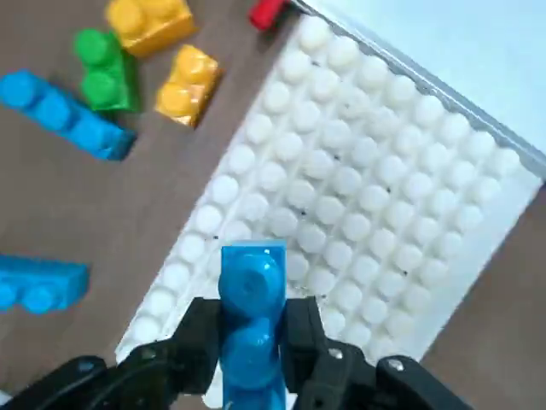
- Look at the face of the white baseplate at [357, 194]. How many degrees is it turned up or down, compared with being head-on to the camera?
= 8° down
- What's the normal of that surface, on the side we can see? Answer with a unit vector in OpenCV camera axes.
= [0.06, 0.16, -0.99]
